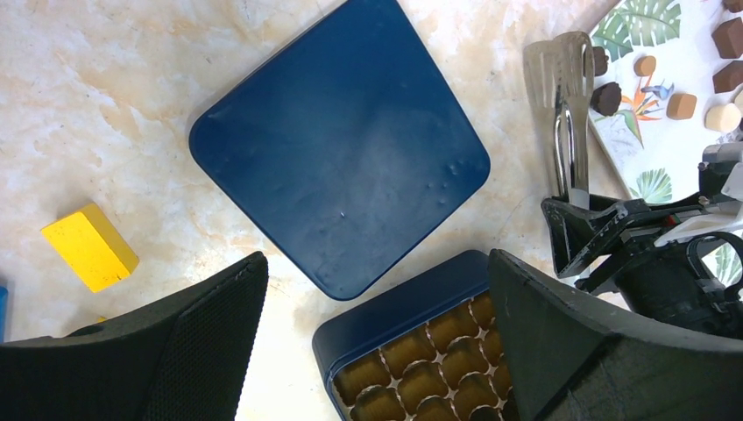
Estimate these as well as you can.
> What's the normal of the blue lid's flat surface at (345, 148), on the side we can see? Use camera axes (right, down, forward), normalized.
[0.32, 0.23, -0.92]
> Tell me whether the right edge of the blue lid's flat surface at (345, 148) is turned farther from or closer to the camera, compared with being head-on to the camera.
farther from the camera
